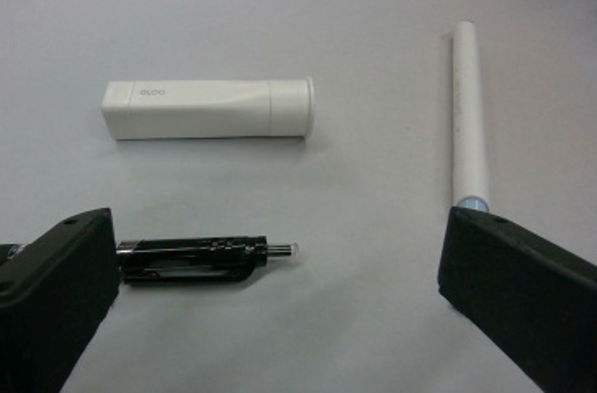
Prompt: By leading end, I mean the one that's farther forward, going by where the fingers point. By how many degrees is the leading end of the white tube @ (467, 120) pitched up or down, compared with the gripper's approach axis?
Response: 37° up

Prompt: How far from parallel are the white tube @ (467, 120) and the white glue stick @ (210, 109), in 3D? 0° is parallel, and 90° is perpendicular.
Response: 73°

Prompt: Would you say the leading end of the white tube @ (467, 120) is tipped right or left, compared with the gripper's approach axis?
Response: right

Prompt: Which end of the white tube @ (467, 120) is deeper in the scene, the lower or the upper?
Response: upper

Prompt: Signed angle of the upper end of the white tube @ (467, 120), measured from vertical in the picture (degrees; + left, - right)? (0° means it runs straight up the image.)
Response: 2

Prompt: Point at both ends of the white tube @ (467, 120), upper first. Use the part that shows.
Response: (463, 21) and (471, 212)

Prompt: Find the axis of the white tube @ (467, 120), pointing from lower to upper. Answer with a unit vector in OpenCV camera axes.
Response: x=0.24, y=-0.77, z=0.59

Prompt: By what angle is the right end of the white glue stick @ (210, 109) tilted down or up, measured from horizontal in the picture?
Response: 1° down

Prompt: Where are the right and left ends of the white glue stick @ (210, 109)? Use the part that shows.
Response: (313, 111) and (101, 107)

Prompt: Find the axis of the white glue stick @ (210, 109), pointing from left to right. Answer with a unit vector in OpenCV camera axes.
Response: x=0.99, y=0.02, z=0.13

